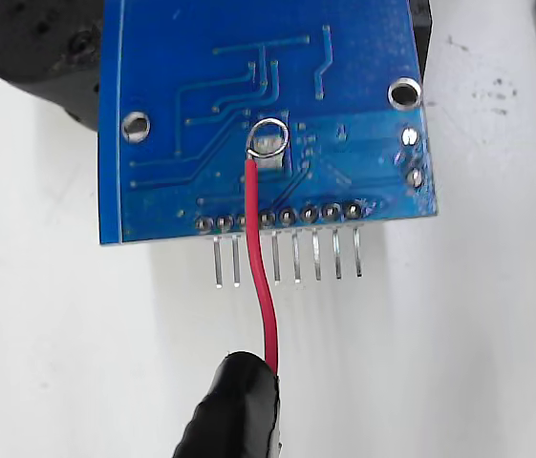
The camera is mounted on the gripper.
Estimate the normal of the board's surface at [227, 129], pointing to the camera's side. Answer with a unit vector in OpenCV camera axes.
(-0.18, -0.11, -0.98)
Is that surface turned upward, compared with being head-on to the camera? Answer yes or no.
Yes
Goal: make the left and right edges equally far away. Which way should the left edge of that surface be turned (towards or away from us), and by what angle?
Turn it 14° towards us
